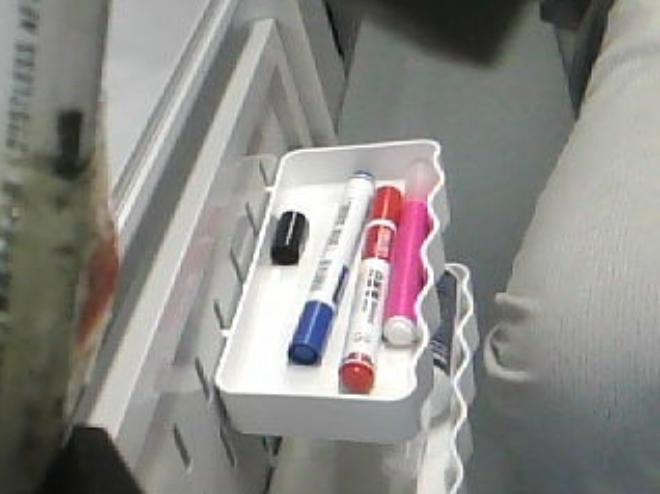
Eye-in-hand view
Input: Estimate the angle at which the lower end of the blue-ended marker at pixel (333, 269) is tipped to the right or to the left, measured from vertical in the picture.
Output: left by 19°
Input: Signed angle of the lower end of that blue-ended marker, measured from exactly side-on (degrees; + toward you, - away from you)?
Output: 48
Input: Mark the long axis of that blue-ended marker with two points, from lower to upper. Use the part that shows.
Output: (300, 365) and (366, 172)
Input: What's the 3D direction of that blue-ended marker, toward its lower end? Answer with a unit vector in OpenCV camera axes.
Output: [-0.21, 0.62, -0.75]
